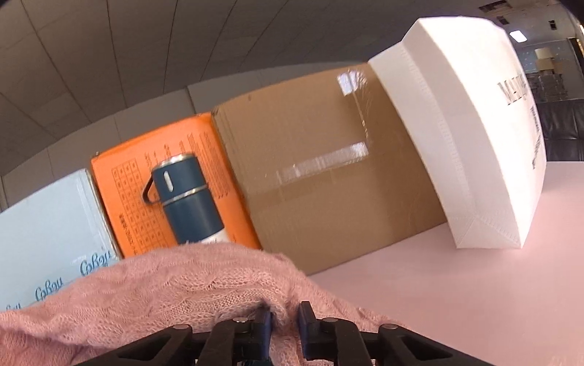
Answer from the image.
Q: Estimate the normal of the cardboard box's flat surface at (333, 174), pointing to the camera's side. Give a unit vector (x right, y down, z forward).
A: [0.10, 0.02, -0.99]
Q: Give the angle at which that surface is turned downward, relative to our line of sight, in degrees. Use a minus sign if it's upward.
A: 0
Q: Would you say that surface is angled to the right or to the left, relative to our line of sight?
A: to the right
